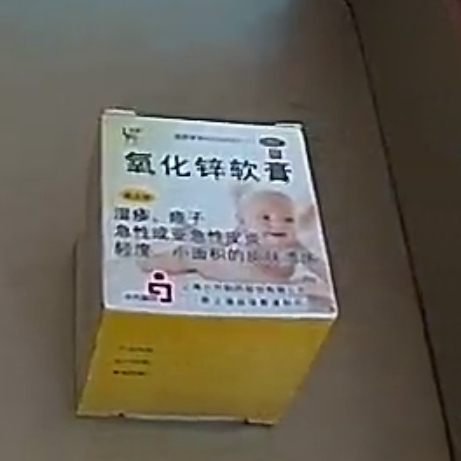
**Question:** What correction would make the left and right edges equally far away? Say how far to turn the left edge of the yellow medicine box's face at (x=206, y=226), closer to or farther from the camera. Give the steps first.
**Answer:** Normal (right, down, forward): x=0.23, y=-0.59, z=-0.78
Result: Turn it farther from the camera by 15°.

